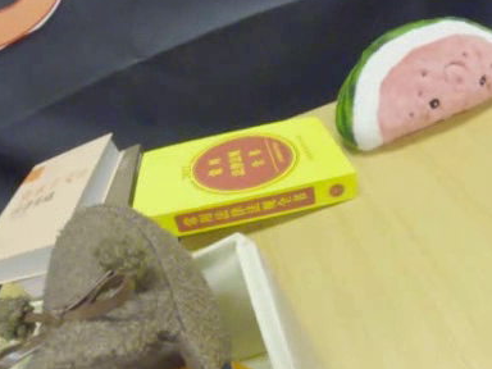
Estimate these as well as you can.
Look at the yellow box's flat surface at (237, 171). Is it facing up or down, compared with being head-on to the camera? Up.
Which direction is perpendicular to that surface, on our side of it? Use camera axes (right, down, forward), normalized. [-0.19, -0.76, -0.62]
